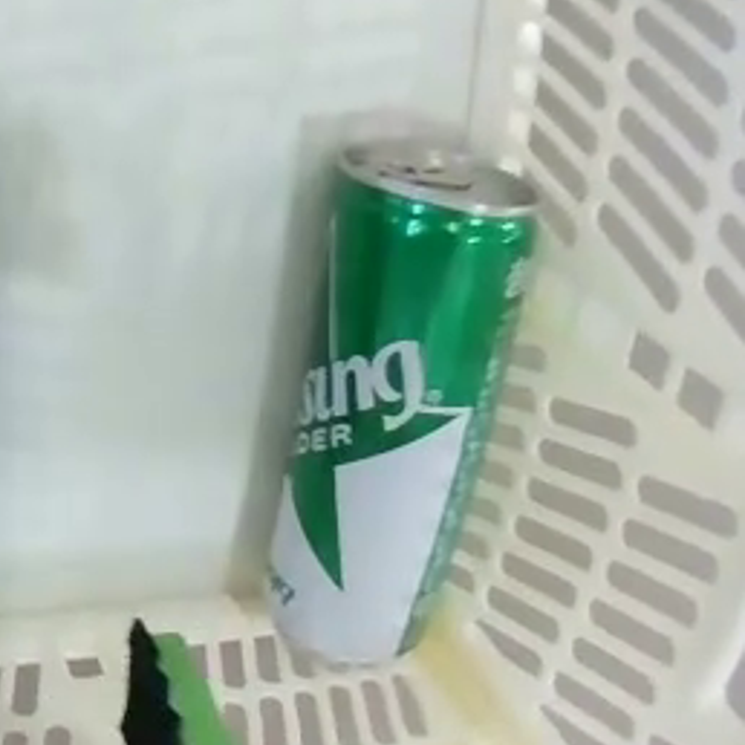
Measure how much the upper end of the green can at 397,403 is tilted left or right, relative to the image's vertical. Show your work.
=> Ends: upper 436,143; lower 337,659
Result: right by 11°
